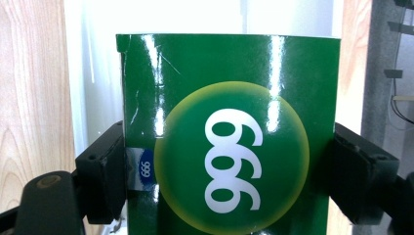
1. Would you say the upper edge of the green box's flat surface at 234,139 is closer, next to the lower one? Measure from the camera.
Yes.
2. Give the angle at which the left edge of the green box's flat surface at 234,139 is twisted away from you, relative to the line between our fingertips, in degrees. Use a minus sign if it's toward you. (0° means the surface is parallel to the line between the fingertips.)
-2
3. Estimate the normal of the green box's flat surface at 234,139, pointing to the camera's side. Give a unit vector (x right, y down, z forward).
x=0.04, y=0.13, z=-0.99
